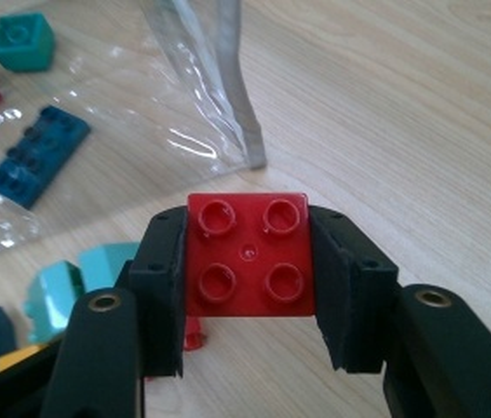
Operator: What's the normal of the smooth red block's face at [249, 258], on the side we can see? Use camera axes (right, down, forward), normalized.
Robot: (0.04, -0.22, -0.97)
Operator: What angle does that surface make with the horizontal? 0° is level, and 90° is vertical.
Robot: 10 degrees
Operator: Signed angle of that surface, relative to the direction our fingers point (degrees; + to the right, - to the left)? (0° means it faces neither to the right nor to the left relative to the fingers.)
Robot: -3
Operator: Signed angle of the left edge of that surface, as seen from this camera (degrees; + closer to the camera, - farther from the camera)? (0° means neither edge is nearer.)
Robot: 3
